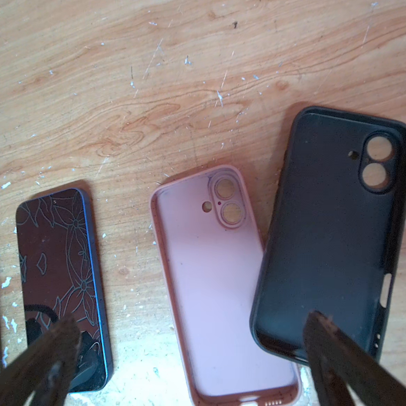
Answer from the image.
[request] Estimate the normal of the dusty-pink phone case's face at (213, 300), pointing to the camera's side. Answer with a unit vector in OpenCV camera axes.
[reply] (-0.15, -0.07, -0.99)
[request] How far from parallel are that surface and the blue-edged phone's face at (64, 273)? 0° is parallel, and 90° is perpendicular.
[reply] 3 degrees
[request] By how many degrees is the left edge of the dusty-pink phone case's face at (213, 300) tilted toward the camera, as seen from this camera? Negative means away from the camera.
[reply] -7
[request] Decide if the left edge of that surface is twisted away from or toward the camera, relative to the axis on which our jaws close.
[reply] away from the camera
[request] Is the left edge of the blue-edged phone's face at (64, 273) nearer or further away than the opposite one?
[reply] further away
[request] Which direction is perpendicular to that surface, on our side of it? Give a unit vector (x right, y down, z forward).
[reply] (-0.19, -0.05, -0.98)
